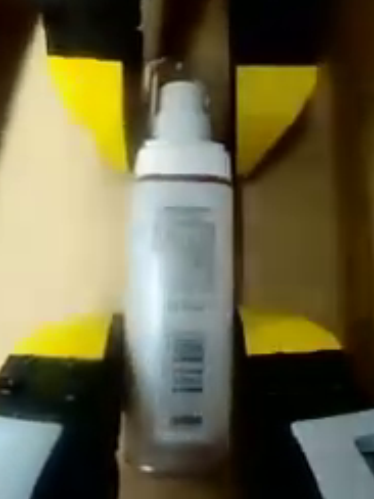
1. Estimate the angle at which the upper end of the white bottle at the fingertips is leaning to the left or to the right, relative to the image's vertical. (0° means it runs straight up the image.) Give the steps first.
Ends: upper (181, 82); lower (178, 473)
Result: to the right by 1°
